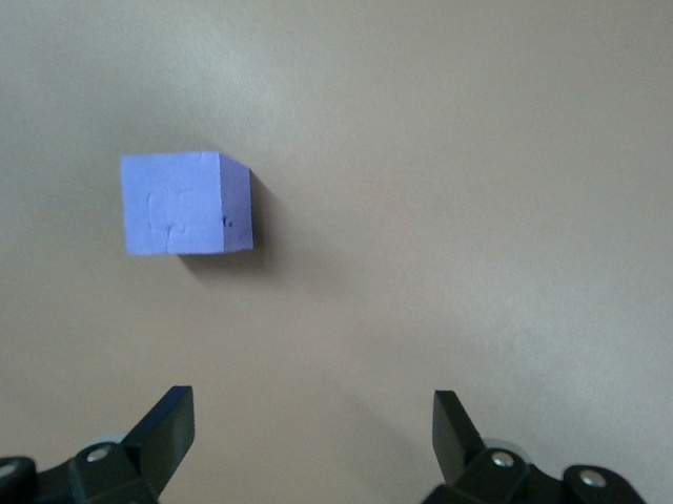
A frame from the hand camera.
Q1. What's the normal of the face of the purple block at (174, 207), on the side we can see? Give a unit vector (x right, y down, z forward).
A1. [-0.11, 0.03, -0.99]

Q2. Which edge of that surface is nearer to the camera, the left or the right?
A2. right

